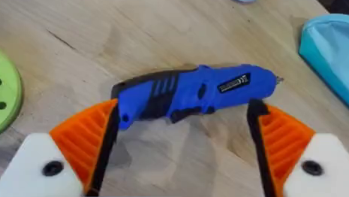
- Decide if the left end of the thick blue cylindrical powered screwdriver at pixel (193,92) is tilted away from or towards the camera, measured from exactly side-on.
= Towards
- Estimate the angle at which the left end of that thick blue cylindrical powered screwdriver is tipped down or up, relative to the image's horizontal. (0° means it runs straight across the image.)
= Down by 9°
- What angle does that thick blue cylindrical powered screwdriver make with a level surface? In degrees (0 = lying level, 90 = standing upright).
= 4°
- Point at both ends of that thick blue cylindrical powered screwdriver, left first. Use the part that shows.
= (113,105) and (277,78)
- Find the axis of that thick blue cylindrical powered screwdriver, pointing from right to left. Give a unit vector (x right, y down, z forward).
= [-0.91, 0.15, -0.39]
